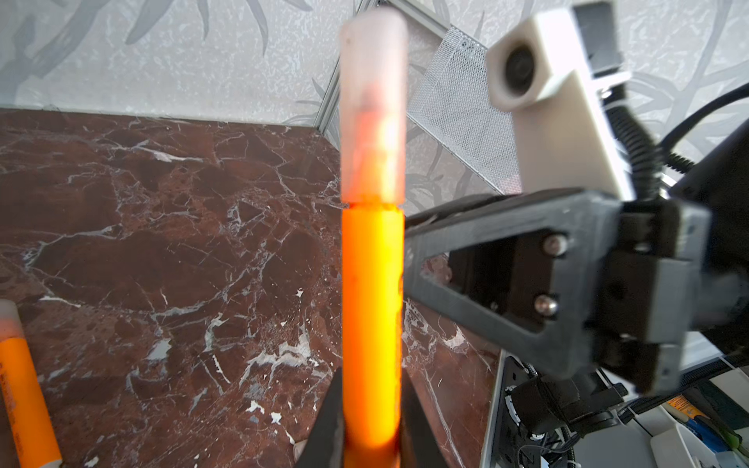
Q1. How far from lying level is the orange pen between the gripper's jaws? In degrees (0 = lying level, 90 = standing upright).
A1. 48 deg.

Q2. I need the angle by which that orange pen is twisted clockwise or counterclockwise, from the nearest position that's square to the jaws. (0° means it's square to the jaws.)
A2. 0 deg.

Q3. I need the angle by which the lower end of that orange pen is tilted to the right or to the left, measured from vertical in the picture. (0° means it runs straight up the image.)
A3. 0 deg.

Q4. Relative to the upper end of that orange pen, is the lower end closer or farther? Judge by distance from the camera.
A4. Farther.

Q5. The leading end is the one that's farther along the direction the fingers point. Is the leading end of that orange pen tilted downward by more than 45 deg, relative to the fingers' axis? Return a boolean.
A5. False

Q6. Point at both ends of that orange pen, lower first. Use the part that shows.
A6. column 373, row 467 and column 370, row 7

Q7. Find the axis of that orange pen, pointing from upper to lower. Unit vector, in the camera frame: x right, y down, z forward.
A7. (0.00, 0.99, 0.12)

